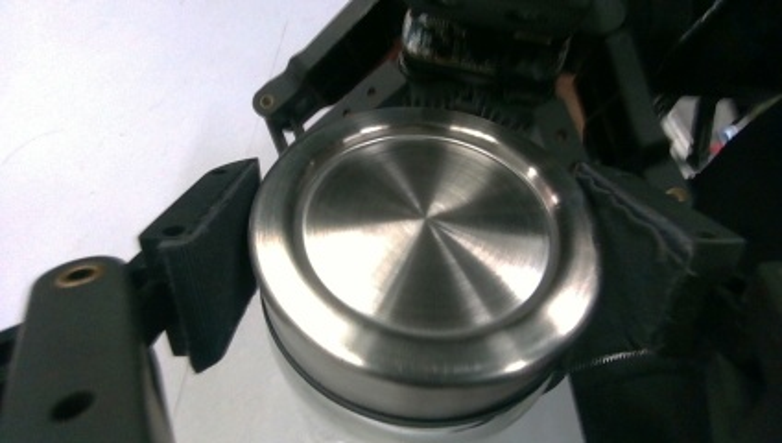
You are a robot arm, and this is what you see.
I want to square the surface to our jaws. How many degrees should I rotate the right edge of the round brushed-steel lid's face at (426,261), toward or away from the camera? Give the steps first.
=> Normal (right, down, forward): (0.06, -0.56, -0.83)
Line between the fingertips: (1.00, 0.00, 0.00)
Result: Turn it 3° toward the camera.
